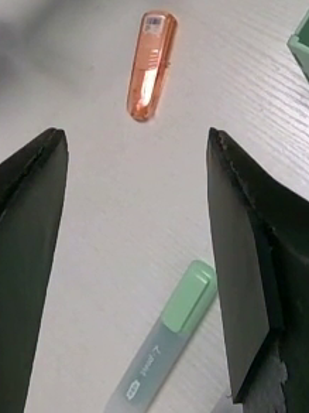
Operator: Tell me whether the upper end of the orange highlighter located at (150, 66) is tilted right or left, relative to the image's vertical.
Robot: Right.
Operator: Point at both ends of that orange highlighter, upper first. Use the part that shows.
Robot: (161, 10) and (138, 121)
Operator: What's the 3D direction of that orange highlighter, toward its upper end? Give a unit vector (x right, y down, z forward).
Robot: x=0.20, y=-0.98, z=-0.08
